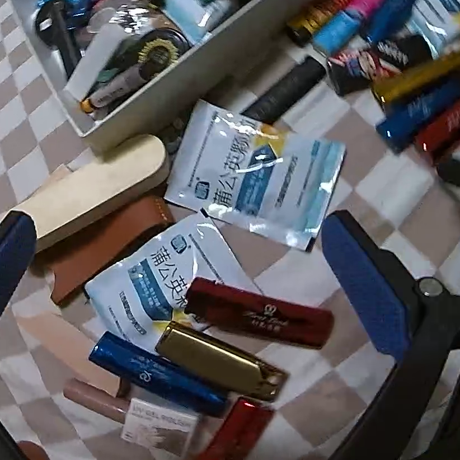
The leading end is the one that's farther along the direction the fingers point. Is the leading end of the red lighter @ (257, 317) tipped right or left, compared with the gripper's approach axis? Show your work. Ends: left (185, 294); right (330, 334)
Axis, right to left (right, down, forward): (-0.95, -0.31, 0.03)
Fingers: (-0.15, -0.56, 0.81)
Result: left
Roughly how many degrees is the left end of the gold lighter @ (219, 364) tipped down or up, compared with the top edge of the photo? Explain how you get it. Ends: left (160, 333); right (280, 390)
Result: up by 26 degrees
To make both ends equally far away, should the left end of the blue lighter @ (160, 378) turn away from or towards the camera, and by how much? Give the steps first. Ends: left (97, 341); right (226, 408)
Axis, right to left (right, down, forward): (-0.91, -0.42, 0.07)
Result: turn it towards the camera by 2 degrees
